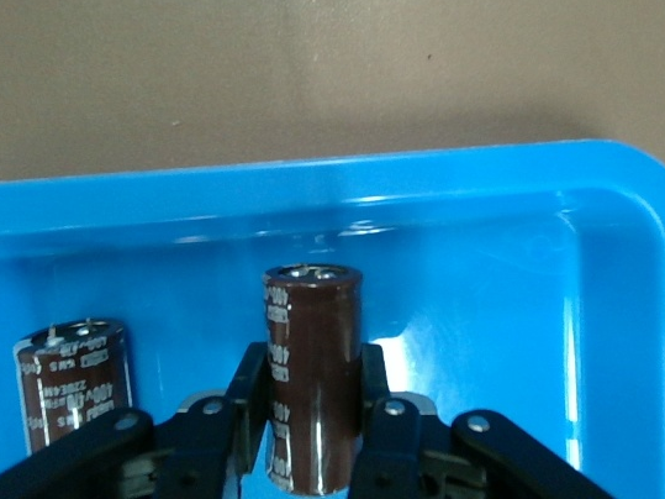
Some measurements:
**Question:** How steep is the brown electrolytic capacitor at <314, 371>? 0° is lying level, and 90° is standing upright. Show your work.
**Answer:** Ends: upper <312, 263>; lower <316, 496>
Axis, lower to upper (right, down, forward): x=-0.01, y=-0.99, z=-0.14
Up: x=0.06, y=0.15, z=-0.99
Result: 0 degrees.

